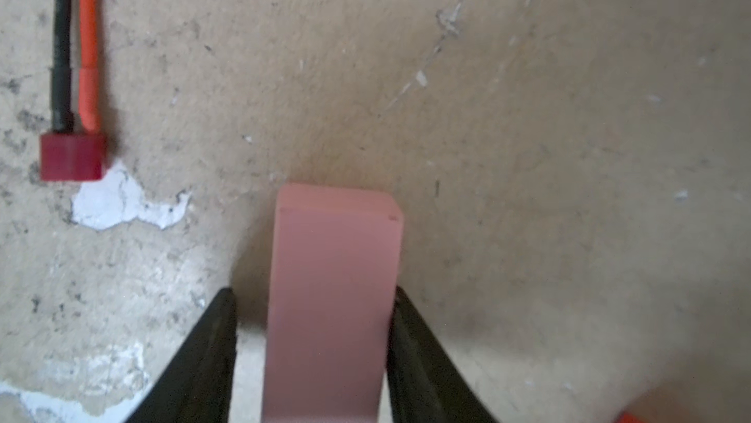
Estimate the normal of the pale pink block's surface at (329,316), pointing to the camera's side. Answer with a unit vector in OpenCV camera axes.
(0.20, 0.36, -0.91)
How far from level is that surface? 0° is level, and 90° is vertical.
2 deg
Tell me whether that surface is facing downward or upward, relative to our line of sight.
downward
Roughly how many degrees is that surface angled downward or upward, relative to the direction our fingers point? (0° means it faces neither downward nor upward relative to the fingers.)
20 deg upward
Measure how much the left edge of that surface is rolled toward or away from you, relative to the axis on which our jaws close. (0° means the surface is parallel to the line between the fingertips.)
1 deg toward me
